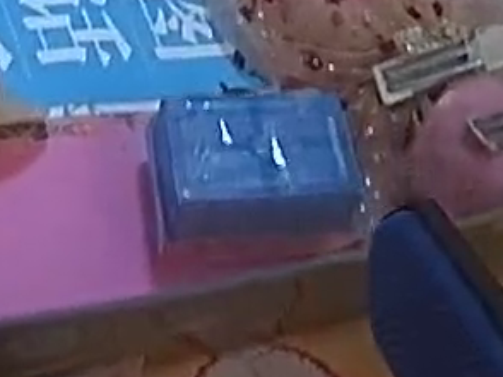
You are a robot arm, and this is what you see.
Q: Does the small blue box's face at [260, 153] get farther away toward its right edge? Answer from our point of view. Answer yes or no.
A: yes
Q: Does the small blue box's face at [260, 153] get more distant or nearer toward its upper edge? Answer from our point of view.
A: more distant
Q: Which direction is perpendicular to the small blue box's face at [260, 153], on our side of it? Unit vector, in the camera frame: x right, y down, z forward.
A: (0.19, -0.54, -0.82)
